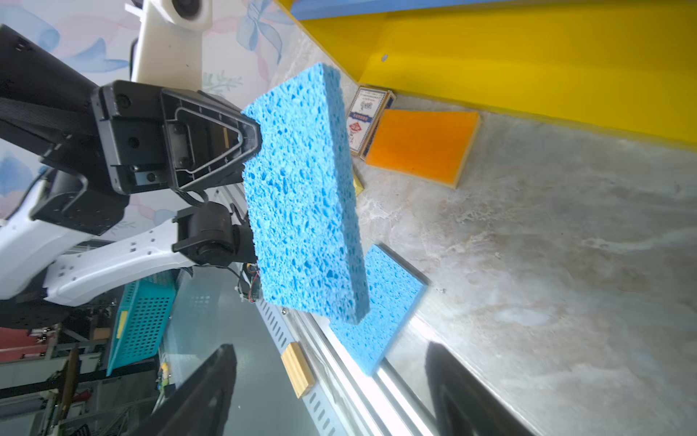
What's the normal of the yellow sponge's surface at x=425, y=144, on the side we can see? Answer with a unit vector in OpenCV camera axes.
(-0.61, -0.18, -0.77)
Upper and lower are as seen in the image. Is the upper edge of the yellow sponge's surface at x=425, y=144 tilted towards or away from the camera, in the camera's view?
Away
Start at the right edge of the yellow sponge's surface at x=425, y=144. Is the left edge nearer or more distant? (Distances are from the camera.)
More distant
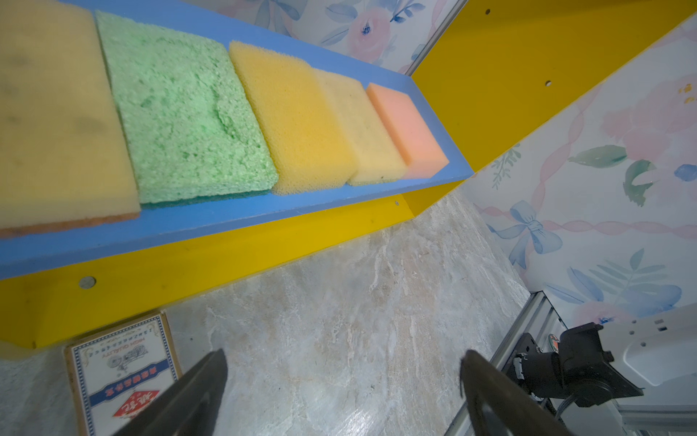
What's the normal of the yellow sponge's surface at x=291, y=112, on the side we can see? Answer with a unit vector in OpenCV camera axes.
(0.52, -0.47, -0.71)
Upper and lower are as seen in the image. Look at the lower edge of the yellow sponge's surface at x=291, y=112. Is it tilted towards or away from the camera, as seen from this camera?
Towards
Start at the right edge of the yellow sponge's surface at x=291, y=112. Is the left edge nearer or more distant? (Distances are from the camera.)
Nearer
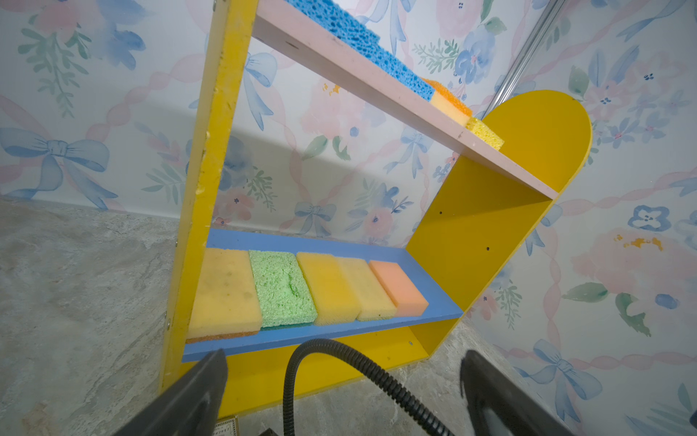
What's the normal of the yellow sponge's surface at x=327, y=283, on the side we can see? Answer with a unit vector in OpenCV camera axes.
(0.40, -0.83, -0.39)
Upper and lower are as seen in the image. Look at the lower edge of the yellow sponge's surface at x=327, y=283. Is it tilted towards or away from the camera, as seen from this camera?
Towards
